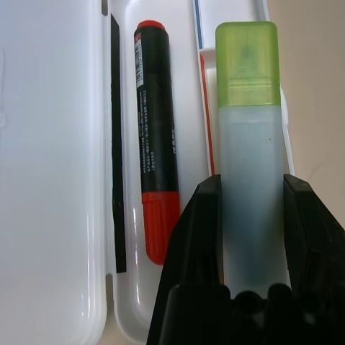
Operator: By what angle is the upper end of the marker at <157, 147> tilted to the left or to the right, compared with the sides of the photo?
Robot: to the left by 3°
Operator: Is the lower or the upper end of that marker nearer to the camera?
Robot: the lower end
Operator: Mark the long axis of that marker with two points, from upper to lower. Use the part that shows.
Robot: <151, 20> and <163, 264>
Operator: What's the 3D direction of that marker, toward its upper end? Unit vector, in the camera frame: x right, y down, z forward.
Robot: (-0.06, -0.97, 0.25)
